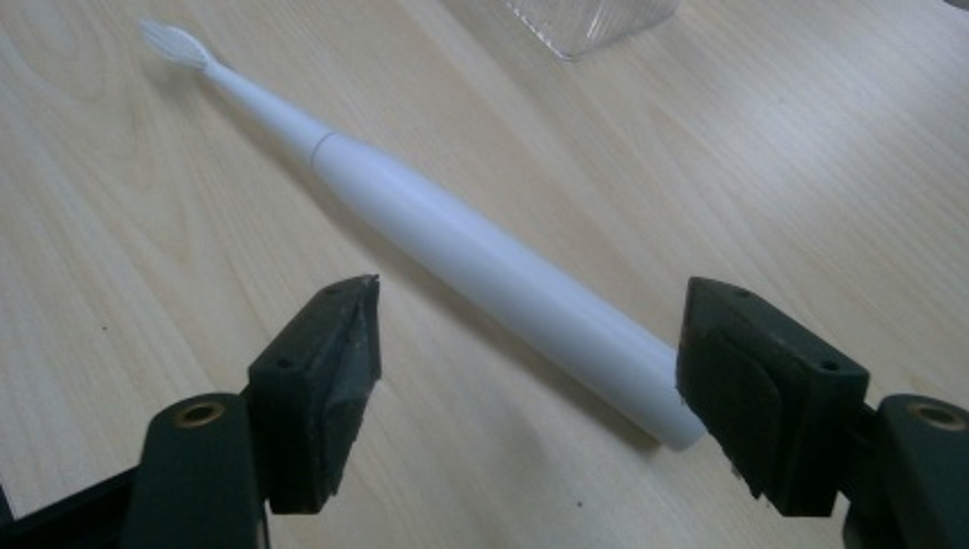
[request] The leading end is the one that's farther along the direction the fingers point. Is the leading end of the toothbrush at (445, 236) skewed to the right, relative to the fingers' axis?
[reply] No.
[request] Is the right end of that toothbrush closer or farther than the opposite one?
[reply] Closer.
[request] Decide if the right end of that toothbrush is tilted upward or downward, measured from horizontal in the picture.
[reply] Downward.
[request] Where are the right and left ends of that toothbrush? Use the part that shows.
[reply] (709, 424) and (142, 20)
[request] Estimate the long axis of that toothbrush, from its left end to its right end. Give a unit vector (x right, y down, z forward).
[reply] [0.80, 0.57, -0.17]
